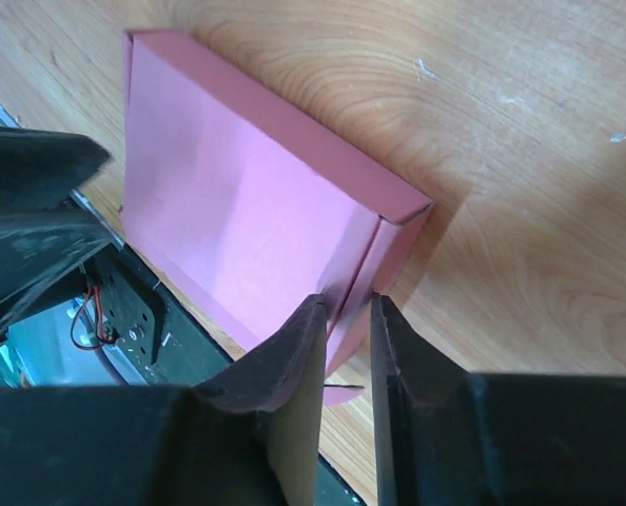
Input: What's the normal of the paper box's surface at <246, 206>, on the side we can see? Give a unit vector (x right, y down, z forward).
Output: (-0.63, 0.31, -0.72)
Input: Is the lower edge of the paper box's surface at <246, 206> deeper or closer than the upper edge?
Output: Deeper.
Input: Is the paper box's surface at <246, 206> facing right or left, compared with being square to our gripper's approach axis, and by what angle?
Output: 38 degrees left.
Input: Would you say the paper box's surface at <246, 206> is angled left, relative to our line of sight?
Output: Yes.
